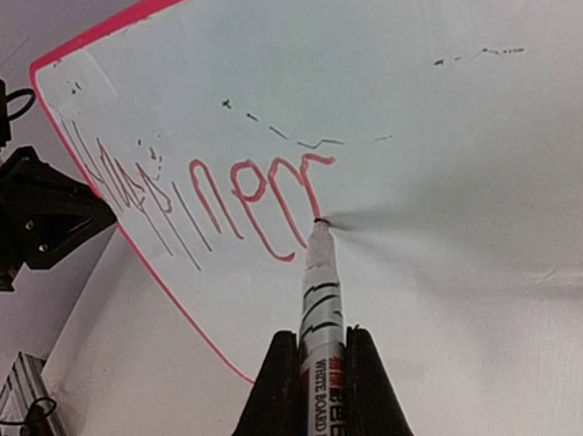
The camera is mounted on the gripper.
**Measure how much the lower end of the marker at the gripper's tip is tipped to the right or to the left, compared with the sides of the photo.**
1° to the right

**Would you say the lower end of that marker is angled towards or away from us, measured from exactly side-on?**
towards us

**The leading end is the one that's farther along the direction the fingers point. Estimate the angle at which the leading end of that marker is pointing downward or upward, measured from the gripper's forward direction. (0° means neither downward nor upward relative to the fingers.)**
16° downward

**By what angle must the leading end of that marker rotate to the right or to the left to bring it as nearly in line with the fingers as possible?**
turn it 1° to the right

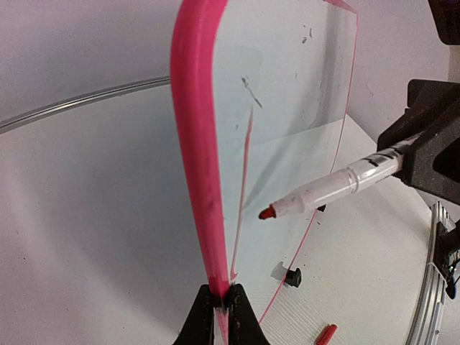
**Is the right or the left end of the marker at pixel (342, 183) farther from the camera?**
the right end

